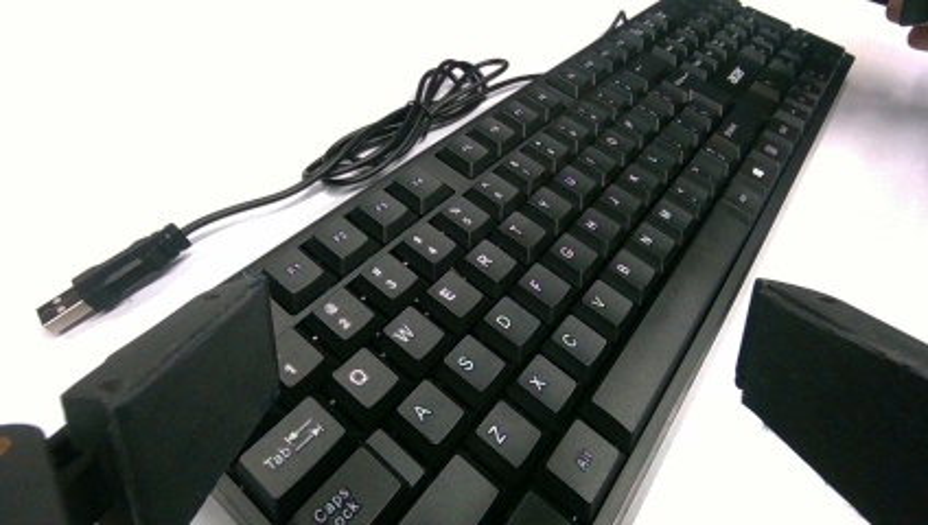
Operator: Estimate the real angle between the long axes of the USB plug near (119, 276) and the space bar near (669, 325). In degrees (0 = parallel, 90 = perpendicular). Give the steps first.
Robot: Ends: right (182, 233); left (45, 326)
Axis, left to right (right, down, forward): (0.61, -0.63, 0.48)
Other ends: upper (739, 208); lower (602, 436)
Other axis, lower to upper: (0.62, -0.55, 0.56)
Result: 6 degrees
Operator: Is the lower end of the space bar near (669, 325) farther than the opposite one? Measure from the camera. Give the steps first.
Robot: Ends: lower (602, 436); upper (739, 208)
Axis, upper to lower (right, down, forward): (-0.62, 0.55, -0.56)
Result: no
